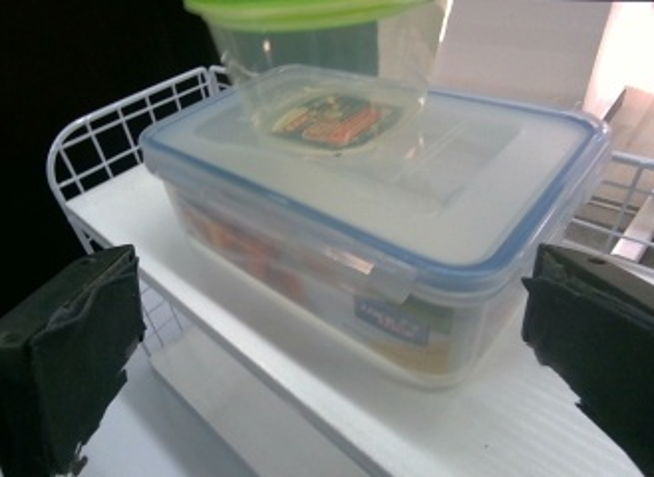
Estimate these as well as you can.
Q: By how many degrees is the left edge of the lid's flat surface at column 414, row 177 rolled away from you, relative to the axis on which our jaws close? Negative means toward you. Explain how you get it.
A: Normal (right, down, forward): (-0.07, -0.76, -0.64)
Line between the fingertips: (1.00, 0.01, 0.08)
Result: 7
